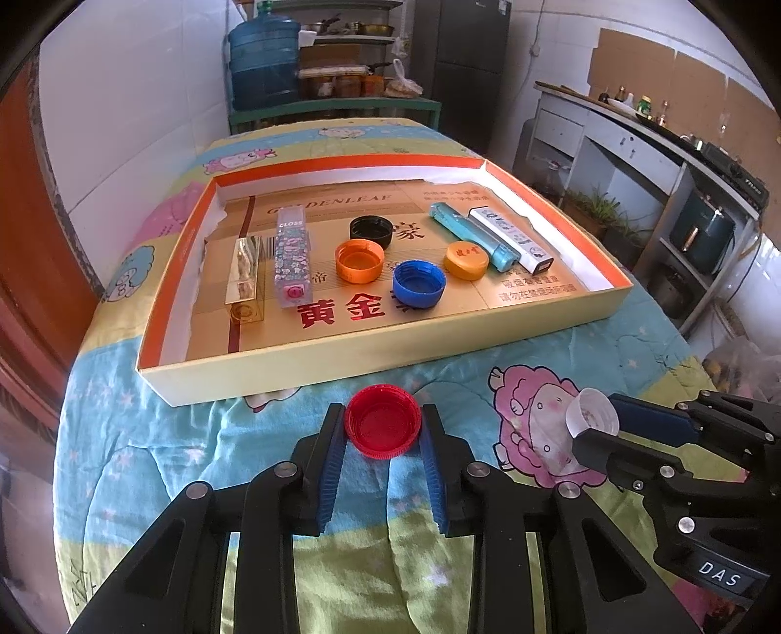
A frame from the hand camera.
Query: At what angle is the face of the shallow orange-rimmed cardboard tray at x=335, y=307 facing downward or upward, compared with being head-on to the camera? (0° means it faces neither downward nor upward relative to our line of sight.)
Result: 44 degrees up
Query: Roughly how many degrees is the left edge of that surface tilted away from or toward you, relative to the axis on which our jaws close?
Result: 3 degrees toward
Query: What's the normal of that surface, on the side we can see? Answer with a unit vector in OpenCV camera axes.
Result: [0.08, -0.66, -0.74]
